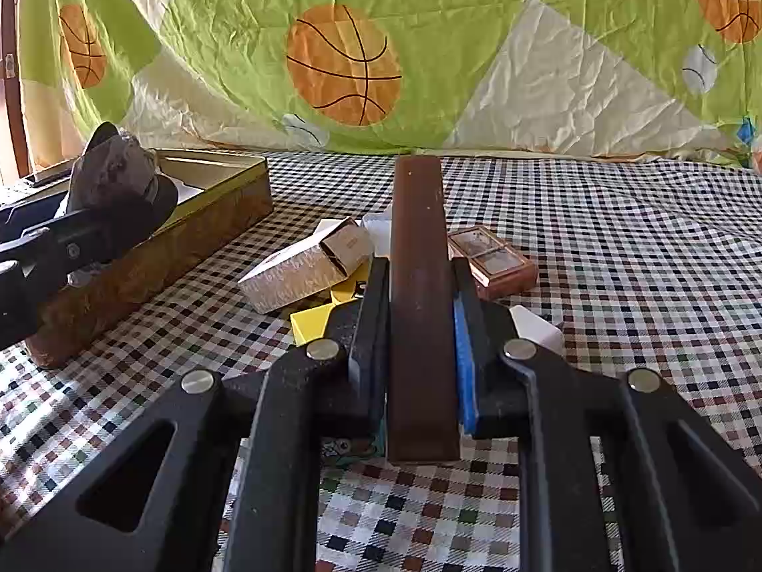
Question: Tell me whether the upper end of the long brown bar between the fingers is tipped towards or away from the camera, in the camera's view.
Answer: away

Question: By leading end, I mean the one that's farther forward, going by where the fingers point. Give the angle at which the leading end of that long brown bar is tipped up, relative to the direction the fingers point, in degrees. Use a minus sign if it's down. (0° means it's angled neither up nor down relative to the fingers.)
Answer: 27

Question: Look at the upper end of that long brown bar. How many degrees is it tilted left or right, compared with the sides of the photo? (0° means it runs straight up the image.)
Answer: 1° left

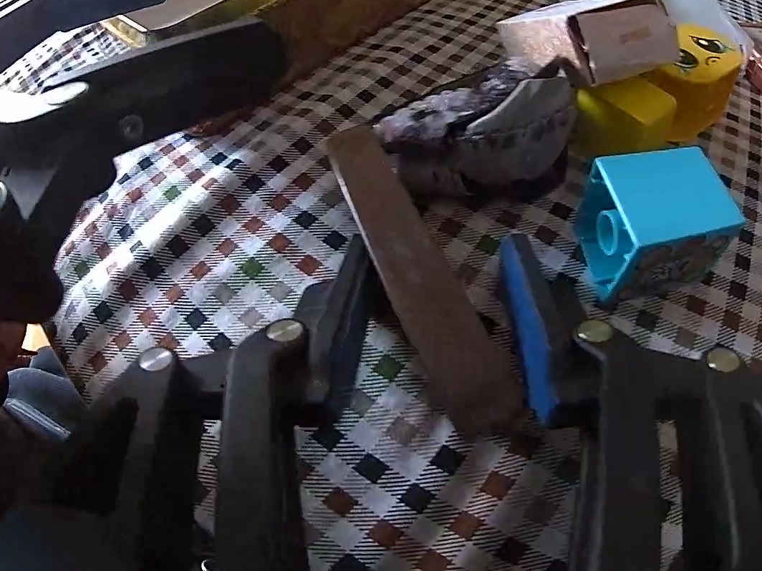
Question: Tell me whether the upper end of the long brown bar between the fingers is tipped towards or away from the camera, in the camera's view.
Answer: away

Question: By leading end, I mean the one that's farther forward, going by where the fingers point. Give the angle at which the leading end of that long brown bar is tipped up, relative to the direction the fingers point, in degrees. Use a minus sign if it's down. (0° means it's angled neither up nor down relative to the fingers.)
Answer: 26

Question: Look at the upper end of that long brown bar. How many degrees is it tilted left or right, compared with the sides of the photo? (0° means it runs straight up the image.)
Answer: 27° left

